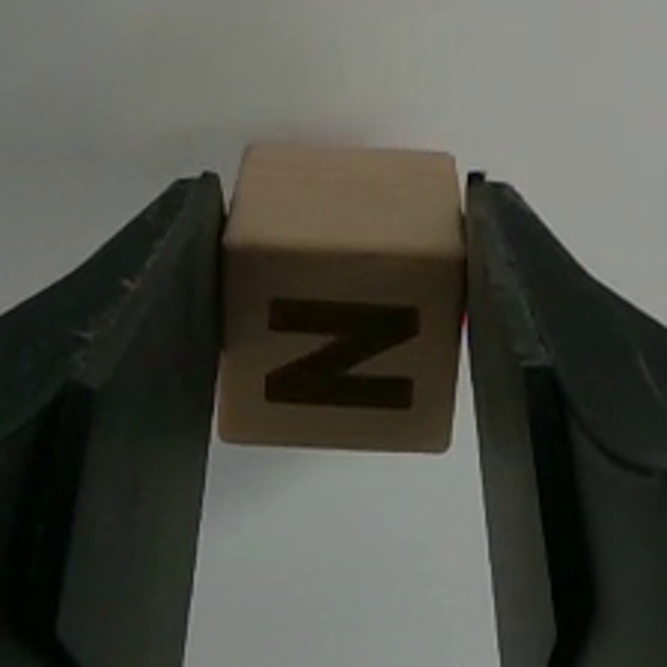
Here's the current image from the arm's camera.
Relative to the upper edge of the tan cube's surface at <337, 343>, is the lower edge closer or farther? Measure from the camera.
Farther.
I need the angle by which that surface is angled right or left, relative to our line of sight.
5° left.
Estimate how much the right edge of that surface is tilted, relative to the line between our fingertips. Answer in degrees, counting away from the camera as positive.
-2
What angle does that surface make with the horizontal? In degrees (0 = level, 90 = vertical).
3°.
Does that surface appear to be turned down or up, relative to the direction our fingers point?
Up.
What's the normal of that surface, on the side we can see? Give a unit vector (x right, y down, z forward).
(-0.07, 0.55, -0.83)
